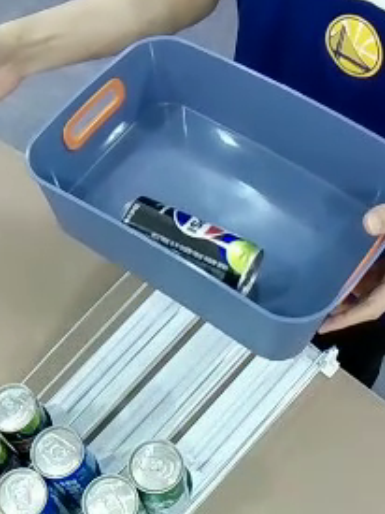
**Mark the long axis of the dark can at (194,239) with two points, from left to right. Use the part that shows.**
(128,205) and (258,275)

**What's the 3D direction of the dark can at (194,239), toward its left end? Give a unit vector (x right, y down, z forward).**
(-0.84, -0.46, 0.31)

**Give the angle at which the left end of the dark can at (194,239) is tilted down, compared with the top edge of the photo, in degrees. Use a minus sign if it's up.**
-28

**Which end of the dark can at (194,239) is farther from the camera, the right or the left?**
left

